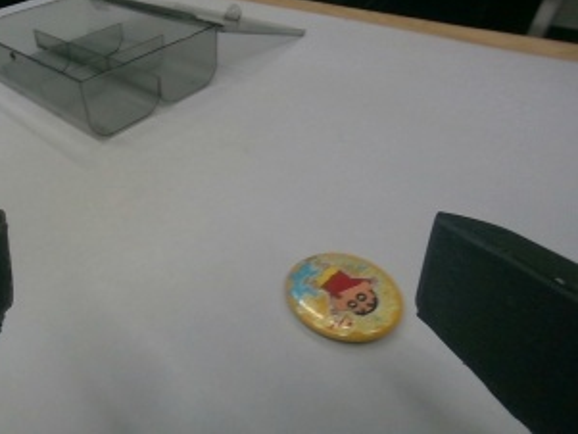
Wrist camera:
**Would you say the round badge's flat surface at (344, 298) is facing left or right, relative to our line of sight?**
right

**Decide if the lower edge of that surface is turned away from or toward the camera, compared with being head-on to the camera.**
toward

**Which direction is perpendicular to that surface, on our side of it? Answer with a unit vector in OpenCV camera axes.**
(0.09, -0.77, -0.63)

